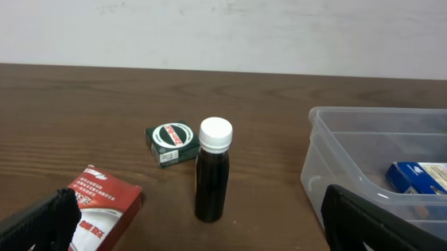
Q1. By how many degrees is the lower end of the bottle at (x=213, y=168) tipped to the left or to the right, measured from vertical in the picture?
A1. 5° left

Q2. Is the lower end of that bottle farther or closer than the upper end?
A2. Farther

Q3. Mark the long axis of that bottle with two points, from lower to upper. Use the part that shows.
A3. (x=207, y=222) and (x=217, y=117)

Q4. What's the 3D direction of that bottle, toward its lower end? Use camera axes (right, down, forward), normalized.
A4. [-0.10, 0.88, 0.47]

